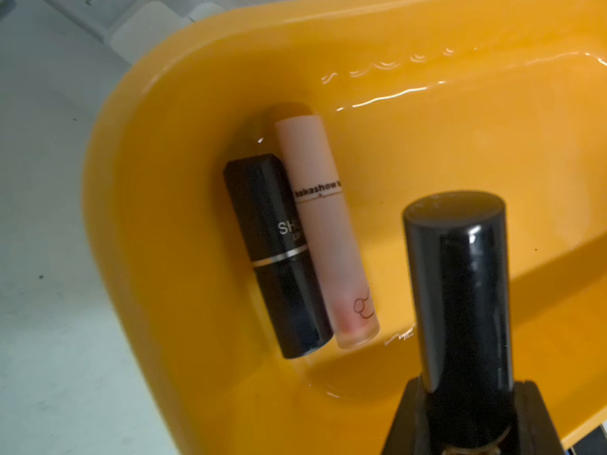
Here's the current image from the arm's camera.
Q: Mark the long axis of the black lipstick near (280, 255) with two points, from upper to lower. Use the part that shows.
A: (251, 156) and (308, 354)
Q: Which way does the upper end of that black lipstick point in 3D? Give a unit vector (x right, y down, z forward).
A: (-0.27, -0.96, -0.02)
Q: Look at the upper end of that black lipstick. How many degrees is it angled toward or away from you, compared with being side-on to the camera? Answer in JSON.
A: {"direction": "toward", "degrees": 4}
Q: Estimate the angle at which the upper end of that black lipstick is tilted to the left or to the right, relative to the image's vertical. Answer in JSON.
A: {"direction": "left", "degrees": 16}
